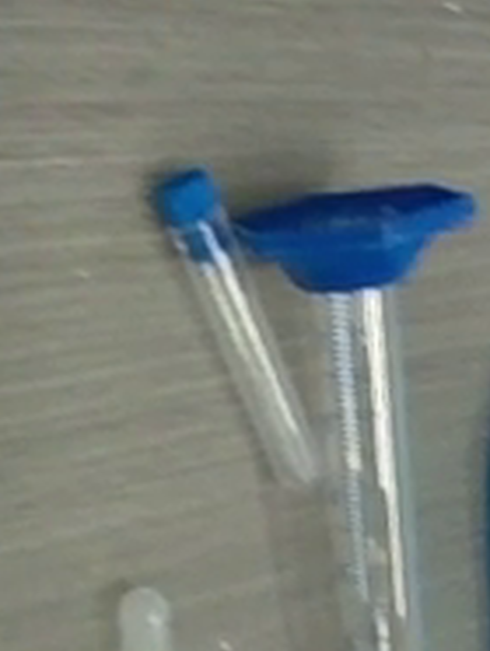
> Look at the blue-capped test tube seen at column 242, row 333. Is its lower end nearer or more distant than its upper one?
more distant
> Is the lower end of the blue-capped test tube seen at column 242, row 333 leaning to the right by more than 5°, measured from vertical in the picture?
yep
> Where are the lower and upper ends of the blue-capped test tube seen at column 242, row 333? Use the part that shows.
column 306, row 487 and column 176, row 173
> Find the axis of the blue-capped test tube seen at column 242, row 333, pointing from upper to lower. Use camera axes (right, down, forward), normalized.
x=0.35, y=0.82, z=0.45
